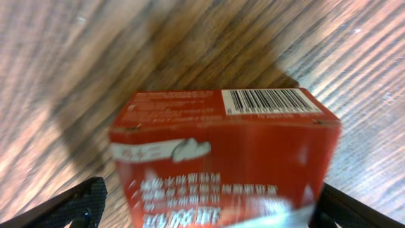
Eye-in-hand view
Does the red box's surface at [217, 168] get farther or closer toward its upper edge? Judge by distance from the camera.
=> Closer.
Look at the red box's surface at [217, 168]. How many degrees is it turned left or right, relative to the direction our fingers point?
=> Left by 1°.
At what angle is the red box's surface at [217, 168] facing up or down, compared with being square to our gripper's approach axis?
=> 0°.
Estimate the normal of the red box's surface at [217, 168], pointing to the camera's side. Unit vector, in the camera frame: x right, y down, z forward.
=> x=-0.02, y=0.42, z=-0.91
